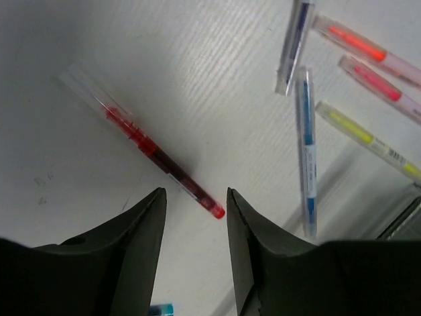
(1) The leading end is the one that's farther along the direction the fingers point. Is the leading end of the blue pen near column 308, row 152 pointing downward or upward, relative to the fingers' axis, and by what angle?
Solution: Up by 68°.
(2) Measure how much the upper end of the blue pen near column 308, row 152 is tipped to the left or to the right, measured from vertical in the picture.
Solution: Left by 2°.
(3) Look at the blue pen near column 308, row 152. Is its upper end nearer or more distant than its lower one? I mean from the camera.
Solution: Nearer.
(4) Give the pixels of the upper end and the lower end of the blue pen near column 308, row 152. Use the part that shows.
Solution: column 305, row 66 and column 311, row 237
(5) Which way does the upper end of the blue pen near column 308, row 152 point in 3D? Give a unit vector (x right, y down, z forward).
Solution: (-0.20, -0.87, -0.45)
